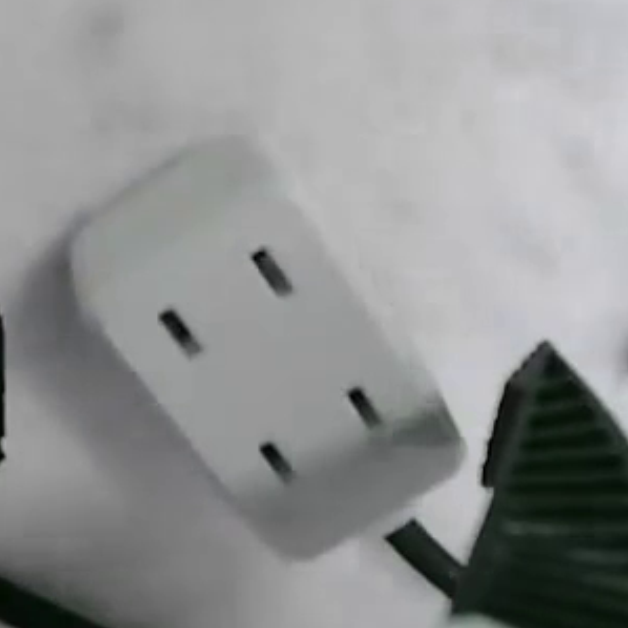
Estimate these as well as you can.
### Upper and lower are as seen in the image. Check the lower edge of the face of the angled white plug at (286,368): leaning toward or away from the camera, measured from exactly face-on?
Away from the camera.

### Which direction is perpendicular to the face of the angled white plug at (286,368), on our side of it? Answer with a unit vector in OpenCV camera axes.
x=0.26, y=0.46, z=-0.85

